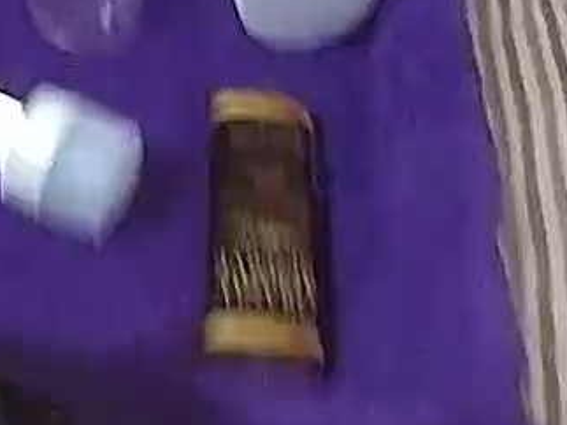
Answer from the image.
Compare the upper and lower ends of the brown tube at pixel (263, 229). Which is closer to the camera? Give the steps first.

Ends: upper (257, 86); lower (264, 372)
Axis, lower to upper (right, down, forward): x=-0.05, y=-0.80, z=0.60
Result: The lower end

